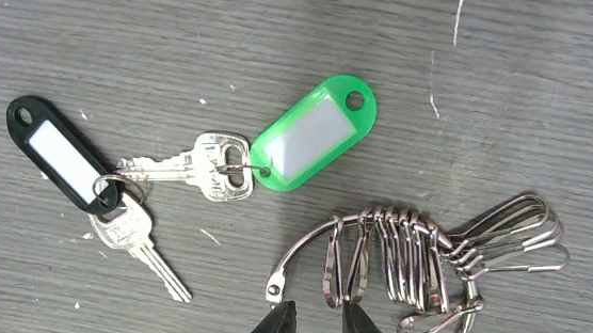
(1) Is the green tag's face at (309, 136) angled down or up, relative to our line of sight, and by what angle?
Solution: Down by 10°.
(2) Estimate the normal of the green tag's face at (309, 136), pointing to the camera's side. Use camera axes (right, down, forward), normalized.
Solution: (-0.13, 0.24, -0.96)
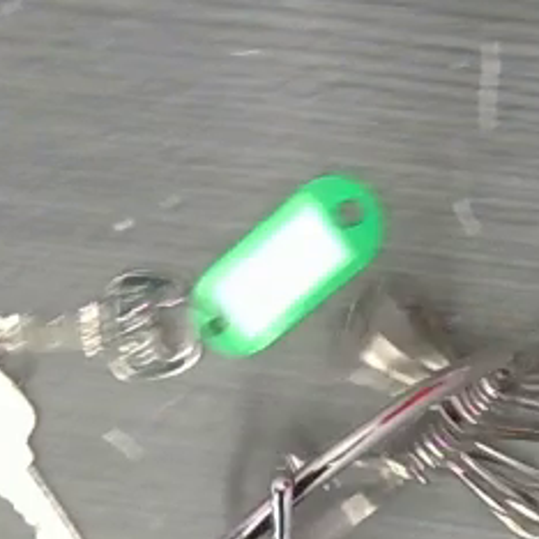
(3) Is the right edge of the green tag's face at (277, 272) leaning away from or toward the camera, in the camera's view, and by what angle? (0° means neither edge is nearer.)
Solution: Toward by 4°.
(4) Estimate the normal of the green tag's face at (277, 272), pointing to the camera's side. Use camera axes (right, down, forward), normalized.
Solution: (-0.08, -0.06, -1.00)
